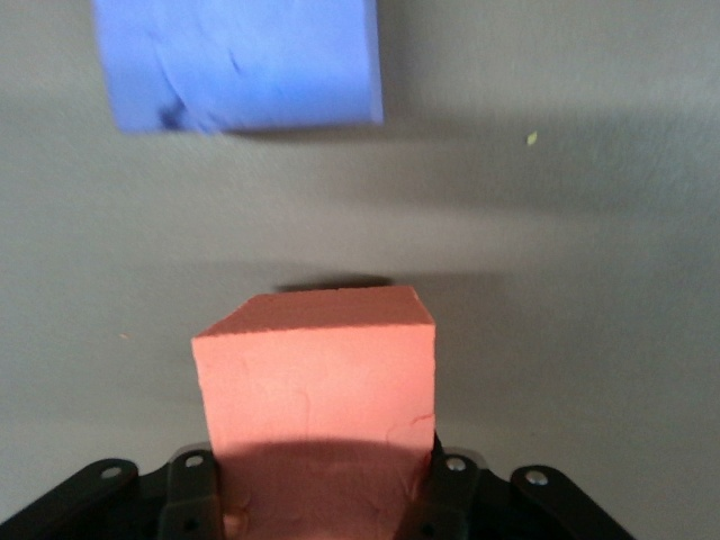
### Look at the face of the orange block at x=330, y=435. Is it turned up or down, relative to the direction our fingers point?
down

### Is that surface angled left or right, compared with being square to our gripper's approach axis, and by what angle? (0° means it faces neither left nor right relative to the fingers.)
0°

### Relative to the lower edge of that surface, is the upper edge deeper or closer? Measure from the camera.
closer

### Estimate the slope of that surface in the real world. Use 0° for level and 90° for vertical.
7°

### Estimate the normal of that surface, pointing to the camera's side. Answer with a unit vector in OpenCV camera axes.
(0.00, 0.23, -0.97)

